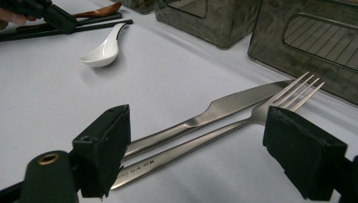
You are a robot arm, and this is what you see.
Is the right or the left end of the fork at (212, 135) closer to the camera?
left
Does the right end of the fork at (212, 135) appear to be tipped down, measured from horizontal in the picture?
no
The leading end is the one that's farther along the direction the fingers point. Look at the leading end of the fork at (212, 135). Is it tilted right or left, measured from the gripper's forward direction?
right
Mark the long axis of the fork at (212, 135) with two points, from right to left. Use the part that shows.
(323, 82) and (110, 183)
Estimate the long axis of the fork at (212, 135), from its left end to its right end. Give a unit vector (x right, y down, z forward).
x=0.90, y=-0.37, z=0.21
